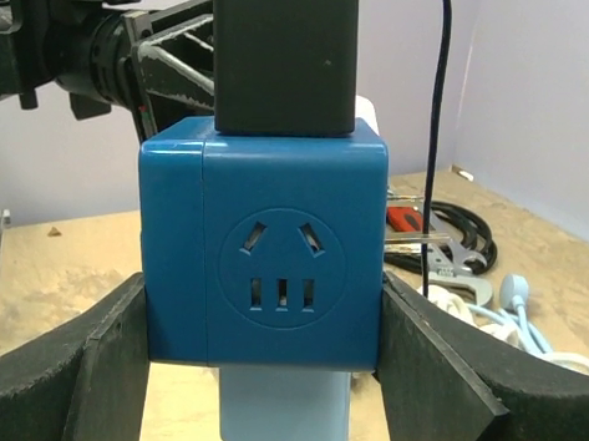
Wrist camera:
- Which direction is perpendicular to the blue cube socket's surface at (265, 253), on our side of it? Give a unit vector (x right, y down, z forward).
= (-0.02, 0.25, -0.97)
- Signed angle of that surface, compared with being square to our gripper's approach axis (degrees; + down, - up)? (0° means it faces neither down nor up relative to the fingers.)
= -36
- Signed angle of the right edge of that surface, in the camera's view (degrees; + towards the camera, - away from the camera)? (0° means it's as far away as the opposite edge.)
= 4
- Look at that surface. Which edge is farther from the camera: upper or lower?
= Lower.
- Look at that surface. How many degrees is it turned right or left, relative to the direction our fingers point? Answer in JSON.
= {"direction": "left", "degrees": 4}
